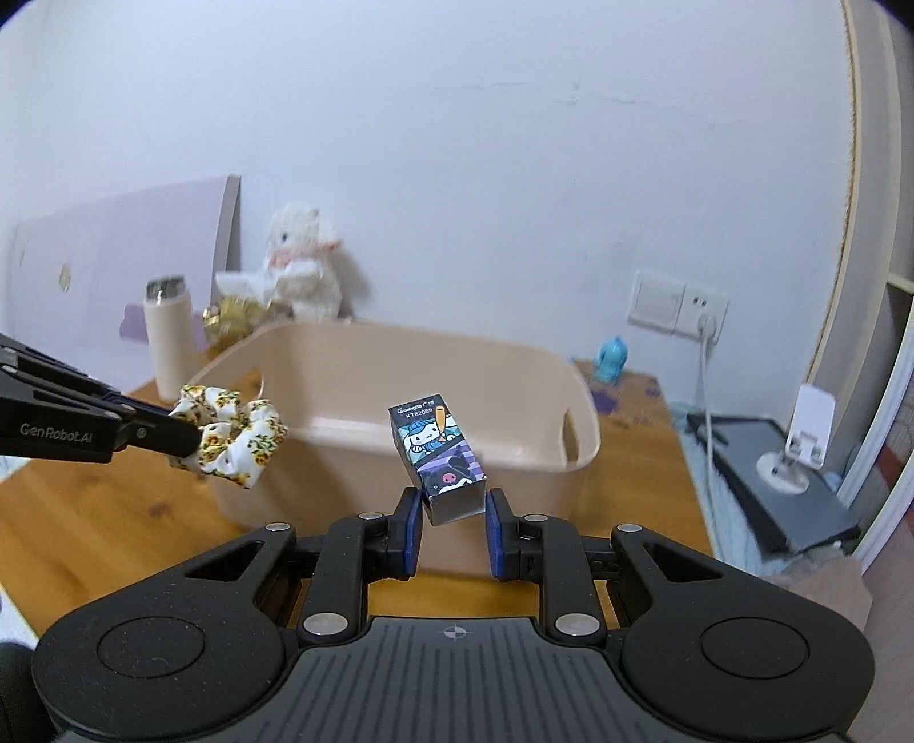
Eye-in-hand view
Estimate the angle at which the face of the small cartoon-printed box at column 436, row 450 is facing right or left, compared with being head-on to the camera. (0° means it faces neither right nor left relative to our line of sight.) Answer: 4 degrees left
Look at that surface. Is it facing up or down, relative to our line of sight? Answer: up
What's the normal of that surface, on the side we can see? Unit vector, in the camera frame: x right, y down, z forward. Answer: [-0.02, -0.77, -0.64]
